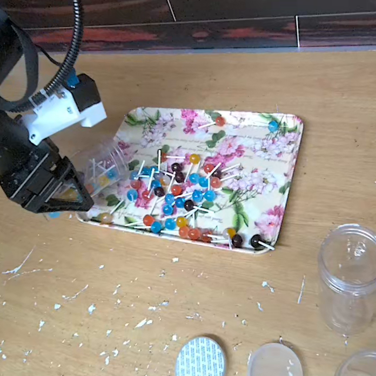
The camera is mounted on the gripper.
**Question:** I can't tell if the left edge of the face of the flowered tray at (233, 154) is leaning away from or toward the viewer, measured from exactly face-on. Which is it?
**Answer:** away from the viewer

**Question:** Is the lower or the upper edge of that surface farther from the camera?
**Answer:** the upper edge

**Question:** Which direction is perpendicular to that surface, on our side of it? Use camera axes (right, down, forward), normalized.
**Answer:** (-0.29, -0.58, -0.76)

